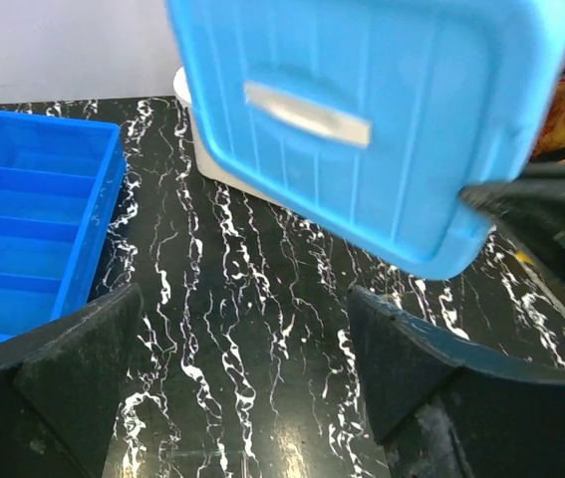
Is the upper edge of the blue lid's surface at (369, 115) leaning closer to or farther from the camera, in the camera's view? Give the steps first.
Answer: Normal (right, down, forward): [-0.60, 0.62, -0.50]
Result: Closer
